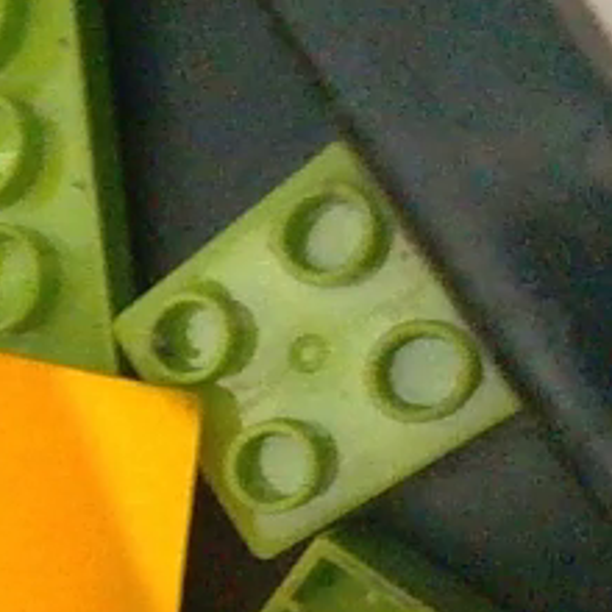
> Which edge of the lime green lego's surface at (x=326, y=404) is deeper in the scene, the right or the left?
left
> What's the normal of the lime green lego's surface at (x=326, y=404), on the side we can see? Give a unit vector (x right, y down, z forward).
x=-0.24, y=-0.04, z=-0.97
